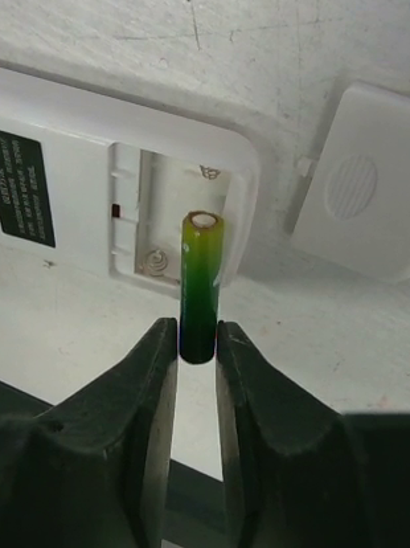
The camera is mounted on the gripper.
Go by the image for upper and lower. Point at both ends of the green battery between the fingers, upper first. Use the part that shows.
[204, 211] and [195, 363]
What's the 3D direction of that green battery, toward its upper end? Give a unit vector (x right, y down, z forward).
(0.05, -0.83, -0.55)
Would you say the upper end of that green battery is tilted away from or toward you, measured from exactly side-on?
Toward me.
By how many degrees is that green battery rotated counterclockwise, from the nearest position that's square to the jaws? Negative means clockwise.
-3
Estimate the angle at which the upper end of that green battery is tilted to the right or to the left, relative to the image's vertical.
3 degrees to the right.
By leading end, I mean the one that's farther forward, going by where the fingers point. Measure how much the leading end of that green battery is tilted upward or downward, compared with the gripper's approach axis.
72 degrees upward.
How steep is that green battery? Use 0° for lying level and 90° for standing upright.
14 degrees.
